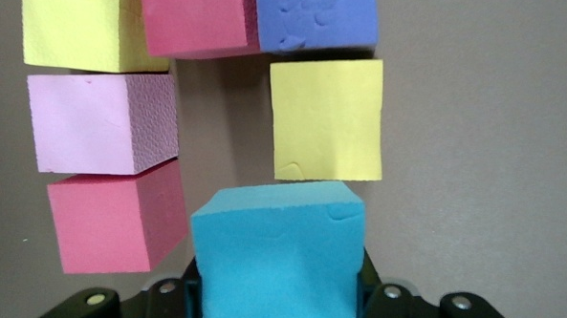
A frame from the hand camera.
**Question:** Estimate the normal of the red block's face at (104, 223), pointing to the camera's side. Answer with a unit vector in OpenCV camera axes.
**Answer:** [-0.13, 0.24, -0.96]

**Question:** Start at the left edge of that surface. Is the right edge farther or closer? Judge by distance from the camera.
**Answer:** Closer

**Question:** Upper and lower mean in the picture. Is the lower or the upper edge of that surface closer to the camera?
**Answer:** The upper edge

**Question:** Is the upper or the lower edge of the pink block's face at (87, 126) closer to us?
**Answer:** The upper edge

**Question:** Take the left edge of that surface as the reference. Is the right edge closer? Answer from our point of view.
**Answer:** Yes

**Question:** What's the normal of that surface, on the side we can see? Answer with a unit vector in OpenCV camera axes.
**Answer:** [-0.17, 0.24, -0.96]

